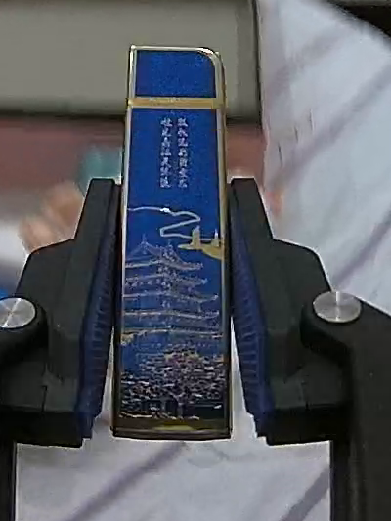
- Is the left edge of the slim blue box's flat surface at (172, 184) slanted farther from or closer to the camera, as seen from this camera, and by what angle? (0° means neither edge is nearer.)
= 4° closer
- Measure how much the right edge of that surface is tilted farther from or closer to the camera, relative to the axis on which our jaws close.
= 3° farther
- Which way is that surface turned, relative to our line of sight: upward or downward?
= up
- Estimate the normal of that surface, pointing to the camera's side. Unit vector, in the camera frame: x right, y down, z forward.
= [0.09, -0.36, -0.93]
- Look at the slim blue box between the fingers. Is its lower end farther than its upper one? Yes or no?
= no
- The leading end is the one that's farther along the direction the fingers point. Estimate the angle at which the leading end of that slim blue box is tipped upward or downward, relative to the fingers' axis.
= 37° up
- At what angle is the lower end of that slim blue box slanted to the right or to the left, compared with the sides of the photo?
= 1° right
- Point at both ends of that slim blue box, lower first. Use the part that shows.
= (179, 440) and (173, 44)
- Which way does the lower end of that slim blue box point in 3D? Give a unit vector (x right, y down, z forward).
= [0.03, 0.95, -0.31]
